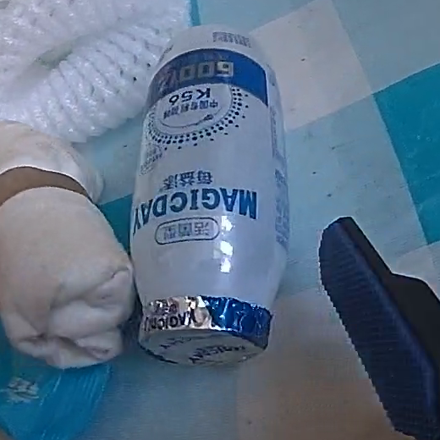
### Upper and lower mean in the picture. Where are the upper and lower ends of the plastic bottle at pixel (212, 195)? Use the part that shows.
(214, 25) and (205, 363)

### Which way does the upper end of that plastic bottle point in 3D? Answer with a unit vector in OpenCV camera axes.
[0.01, -0.92, 0.39]

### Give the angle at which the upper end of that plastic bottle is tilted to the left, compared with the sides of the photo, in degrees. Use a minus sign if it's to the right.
-2

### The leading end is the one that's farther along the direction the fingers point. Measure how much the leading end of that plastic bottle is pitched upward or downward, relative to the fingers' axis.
38° upward.

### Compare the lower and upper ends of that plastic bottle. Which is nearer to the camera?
The lower end.

